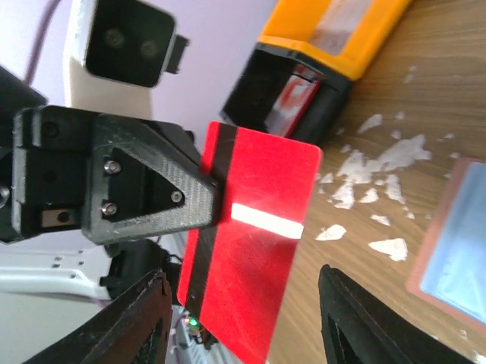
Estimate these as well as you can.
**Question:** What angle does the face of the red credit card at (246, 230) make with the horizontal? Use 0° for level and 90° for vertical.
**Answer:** 31 degrees

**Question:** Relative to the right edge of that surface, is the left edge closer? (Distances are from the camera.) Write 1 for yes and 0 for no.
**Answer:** 0

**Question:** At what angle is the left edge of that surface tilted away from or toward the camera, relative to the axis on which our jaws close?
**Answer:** away from the camera by 38 degrees

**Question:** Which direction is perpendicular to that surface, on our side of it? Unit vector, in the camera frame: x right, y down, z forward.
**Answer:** x=-0.62, y=0.05, z=-0.78

